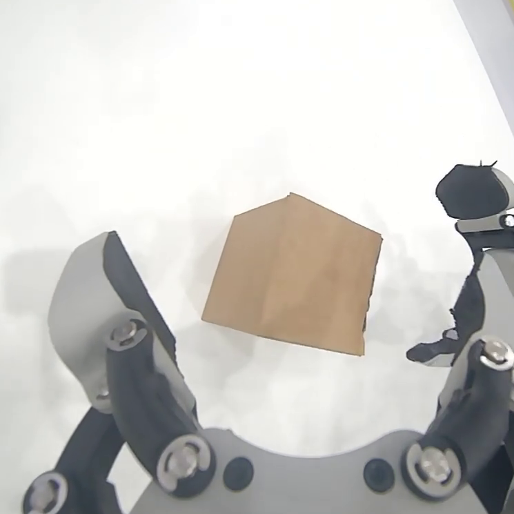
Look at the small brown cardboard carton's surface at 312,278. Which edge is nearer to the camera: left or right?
the left edge
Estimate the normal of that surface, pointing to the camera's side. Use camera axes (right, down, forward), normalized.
x=0.43, y=-0.04, z=-0.90
